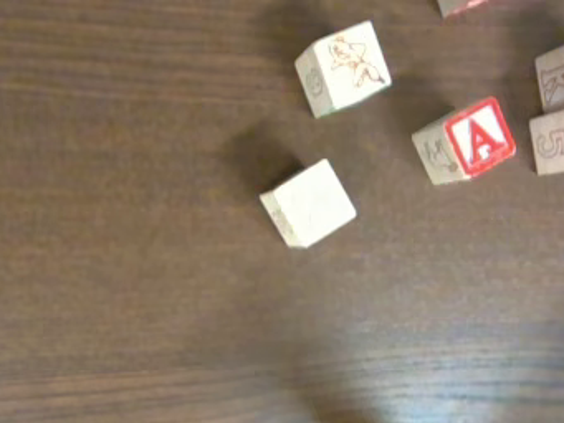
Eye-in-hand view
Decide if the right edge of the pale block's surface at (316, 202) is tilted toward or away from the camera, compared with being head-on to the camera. away
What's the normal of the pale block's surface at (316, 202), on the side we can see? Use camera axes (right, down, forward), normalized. (0.23, -0.06, -0.97)
